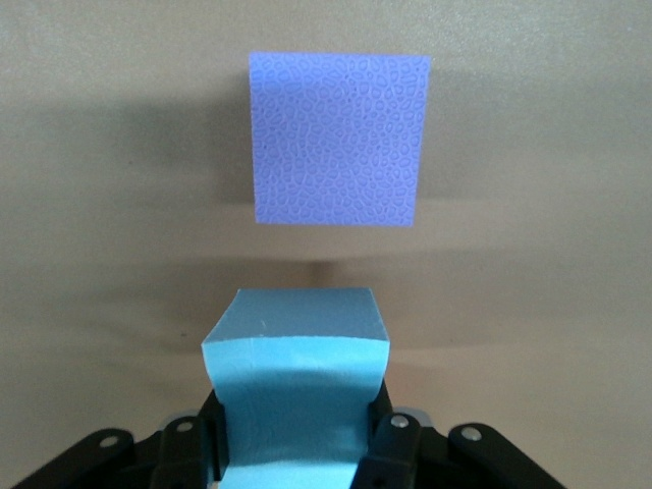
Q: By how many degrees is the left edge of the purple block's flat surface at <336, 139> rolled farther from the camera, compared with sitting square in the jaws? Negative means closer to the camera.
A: 1
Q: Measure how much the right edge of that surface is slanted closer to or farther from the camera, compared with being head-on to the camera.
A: 1° farther from the camera
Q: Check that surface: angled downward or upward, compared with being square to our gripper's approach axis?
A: downward
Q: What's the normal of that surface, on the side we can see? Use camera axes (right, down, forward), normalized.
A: [-0.01, 0.37, -0.93]
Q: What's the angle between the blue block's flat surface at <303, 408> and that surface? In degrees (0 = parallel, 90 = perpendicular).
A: 10°
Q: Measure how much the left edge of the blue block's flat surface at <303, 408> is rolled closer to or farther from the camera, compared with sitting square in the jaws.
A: 2° closer to the camera
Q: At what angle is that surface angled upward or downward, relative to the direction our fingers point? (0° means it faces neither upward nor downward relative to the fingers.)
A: 5° downward
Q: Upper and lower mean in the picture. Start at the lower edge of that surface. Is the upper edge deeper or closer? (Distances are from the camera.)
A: closer
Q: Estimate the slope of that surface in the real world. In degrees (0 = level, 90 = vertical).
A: 11°
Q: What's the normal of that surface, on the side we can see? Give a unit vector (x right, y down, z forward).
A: [0.03, 0.20, -0.98]
